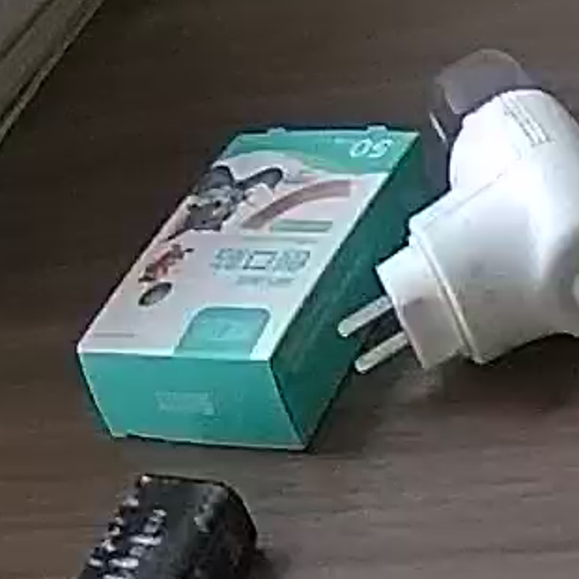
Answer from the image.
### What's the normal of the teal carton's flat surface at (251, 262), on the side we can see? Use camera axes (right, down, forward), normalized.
(-0.31, -0.78, -0.54)

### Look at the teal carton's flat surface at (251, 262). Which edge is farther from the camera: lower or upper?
the upper edge

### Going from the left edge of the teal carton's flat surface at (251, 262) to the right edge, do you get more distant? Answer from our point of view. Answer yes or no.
no

